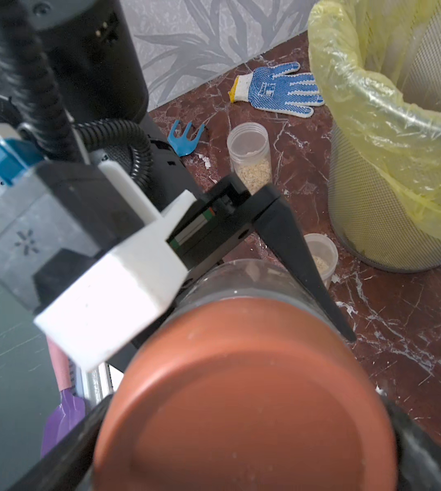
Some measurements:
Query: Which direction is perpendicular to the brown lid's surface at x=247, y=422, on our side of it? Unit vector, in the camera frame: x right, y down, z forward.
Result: [-0.04, 0.15, -0.99]
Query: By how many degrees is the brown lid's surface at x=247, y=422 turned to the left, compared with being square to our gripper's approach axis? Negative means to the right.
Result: -2
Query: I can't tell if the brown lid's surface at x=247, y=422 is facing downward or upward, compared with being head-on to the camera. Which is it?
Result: Downward
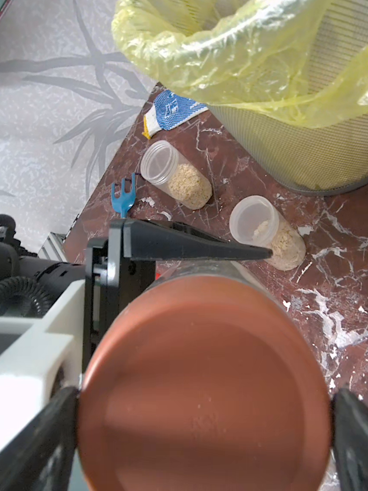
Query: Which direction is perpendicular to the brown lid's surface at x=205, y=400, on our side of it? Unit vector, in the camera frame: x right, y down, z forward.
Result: [-0.09, 0.10, -0.99]
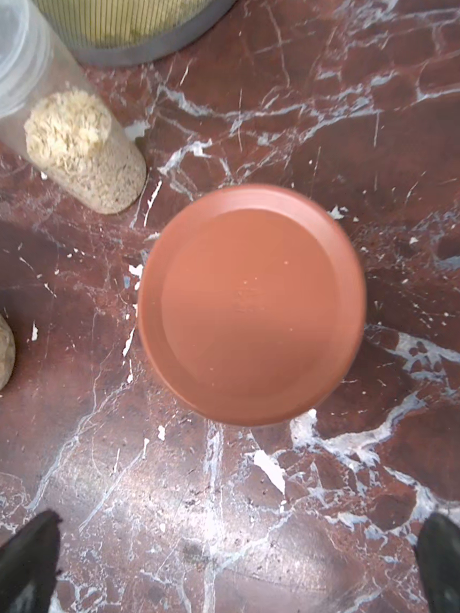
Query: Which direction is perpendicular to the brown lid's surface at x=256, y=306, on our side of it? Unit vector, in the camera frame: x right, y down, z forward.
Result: [-0.19, -0.14, -0.97]
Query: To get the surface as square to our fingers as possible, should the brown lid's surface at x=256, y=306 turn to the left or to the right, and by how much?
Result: Turn it 11° to the right
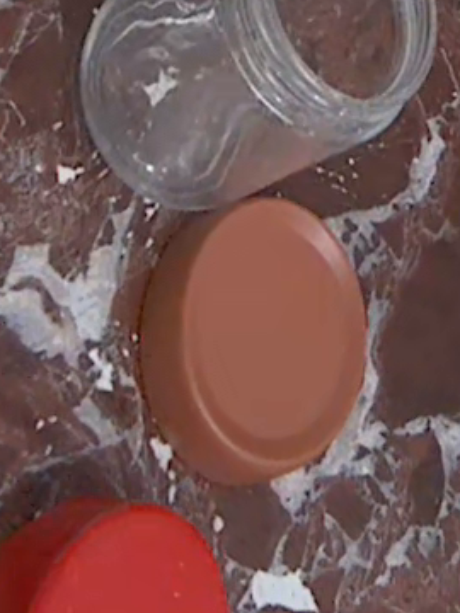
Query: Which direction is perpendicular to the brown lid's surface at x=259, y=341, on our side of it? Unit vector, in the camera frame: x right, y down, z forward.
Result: [0.58, -0.14, -0.80]
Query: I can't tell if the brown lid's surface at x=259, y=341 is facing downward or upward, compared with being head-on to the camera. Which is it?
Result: Upward
